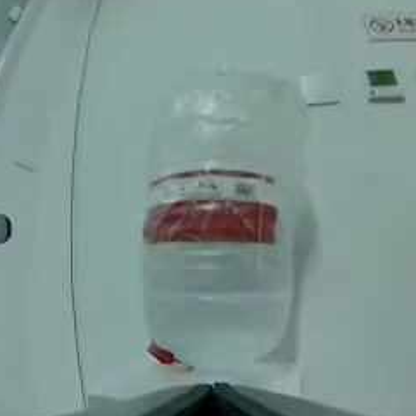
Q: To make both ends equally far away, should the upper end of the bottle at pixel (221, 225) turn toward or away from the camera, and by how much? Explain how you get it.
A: Ends: upper (230, 71); lower (211, 372)
Axis, lower to upper (right, down, forward): [0.07, -0.97, 0.23]
Result: Turn it 14° toward the camera.
